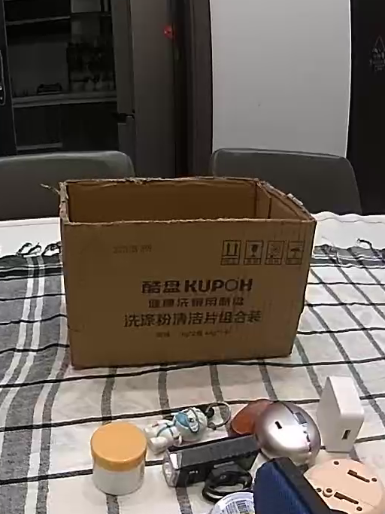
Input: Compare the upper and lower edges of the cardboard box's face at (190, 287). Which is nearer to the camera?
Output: The upper edge.
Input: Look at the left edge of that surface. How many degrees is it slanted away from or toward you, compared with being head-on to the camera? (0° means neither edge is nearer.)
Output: Toward me by 14°.
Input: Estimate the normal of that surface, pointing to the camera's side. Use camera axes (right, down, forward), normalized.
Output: x=0.22, y=0.41, z=-0.88
